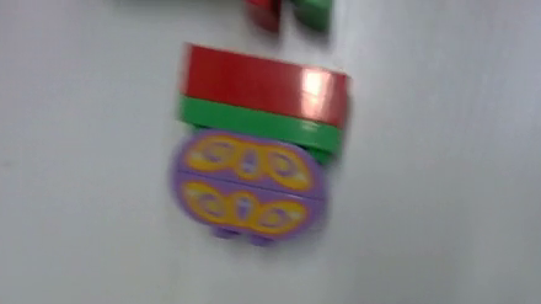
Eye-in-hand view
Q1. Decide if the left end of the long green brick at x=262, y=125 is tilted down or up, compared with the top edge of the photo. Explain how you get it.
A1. Ends: left x=180, y=108; right x=341, y=141
Result: Up

